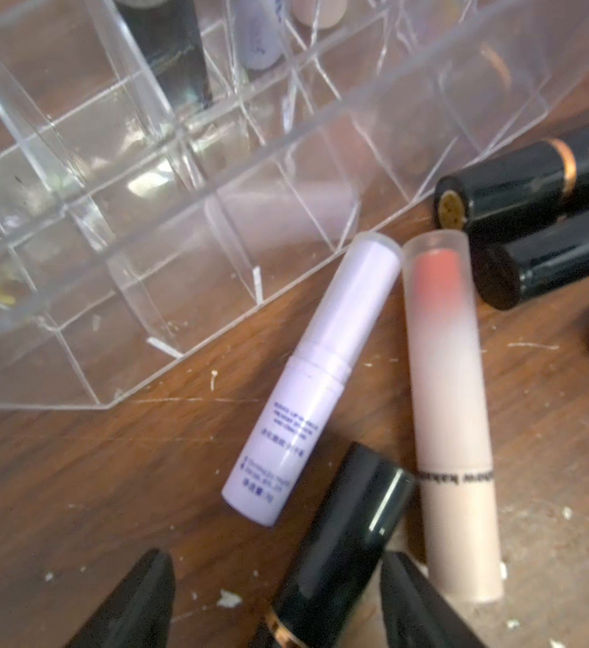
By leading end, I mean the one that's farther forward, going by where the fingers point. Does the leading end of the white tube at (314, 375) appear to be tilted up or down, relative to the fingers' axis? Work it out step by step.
Ends: upper (387, 237); lower (242, 514)
Axis, lower to upper (right, down, forward): [0.49, -0.83, 0.26]
Fingers: [-0.06, -0.39, 0.92]
Result: up
